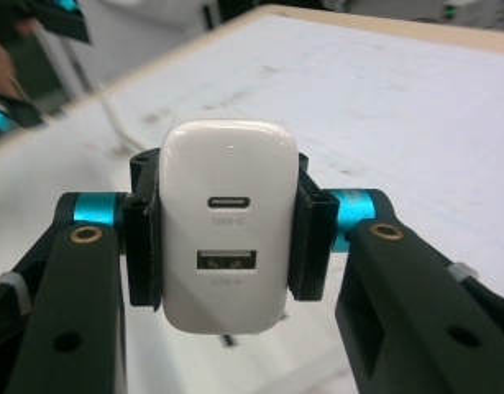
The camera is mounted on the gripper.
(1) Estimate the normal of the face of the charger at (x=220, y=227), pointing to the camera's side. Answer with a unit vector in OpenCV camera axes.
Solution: [0.14, 0.23, -0.96]
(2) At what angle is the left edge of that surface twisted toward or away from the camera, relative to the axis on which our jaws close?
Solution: away by 2 degrees
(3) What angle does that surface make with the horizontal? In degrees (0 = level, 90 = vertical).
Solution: 62 degrees
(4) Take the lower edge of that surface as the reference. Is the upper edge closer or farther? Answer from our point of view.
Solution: closer
